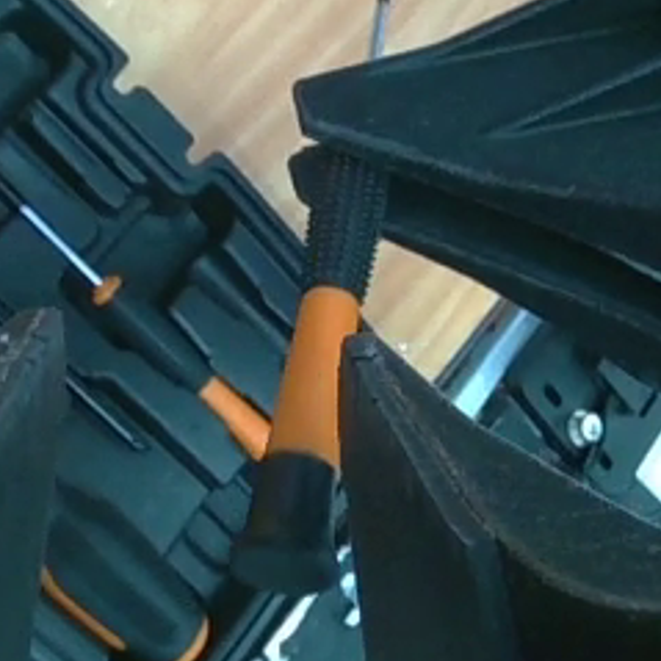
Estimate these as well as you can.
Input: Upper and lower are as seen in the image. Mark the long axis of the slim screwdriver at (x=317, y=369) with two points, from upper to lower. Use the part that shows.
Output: (x=357, y=156) and (x=275, y=591)
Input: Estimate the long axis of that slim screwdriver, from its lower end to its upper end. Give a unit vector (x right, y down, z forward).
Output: [0.14, -0.76, 0.63]
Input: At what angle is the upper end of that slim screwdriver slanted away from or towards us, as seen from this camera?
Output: 39 deg away from us
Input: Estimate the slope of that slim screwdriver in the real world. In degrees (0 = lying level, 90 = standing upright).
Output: 23 deg
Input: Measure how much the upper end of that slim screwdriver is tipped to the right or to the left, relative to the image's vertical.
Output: 11 deg to the right
